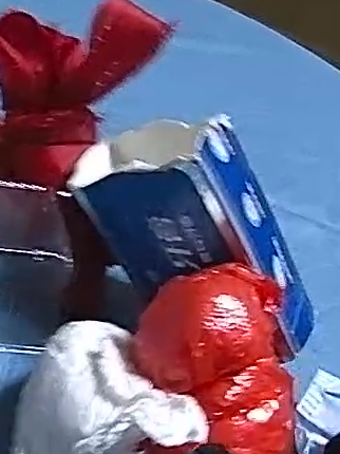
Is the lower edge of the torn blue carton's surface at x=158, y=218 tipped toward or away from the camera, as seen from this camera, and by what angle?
29 degrees away from the camera
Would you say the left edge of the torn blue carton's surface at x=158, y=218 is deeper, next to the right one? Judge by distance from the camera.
yes
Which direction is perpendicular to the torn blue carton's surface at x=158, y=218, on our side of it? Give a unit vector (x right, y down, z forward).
(-0.39, 0.45, -0.80)
